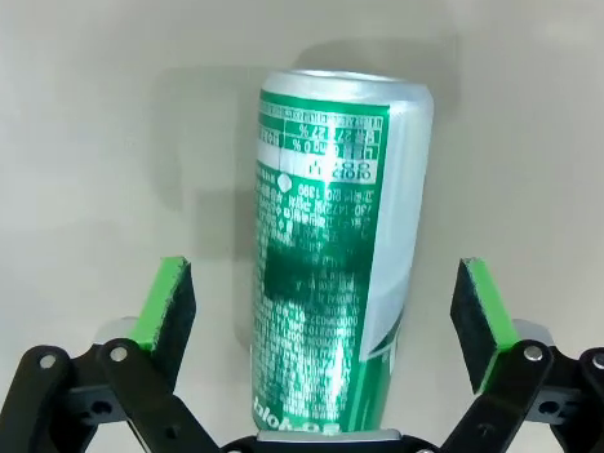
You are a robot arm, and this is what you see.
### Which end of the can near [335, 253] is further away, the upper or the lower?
Lower.

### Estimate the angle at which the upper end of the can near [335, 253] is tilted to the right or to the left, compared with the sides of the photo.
3 degrees right.

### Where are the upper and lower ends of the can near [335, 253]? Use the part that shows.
[345, 72] and [323, 435]

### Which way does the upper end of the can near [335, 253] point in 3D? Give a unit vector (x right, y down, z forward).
[0.03, -0.94, -0.34]

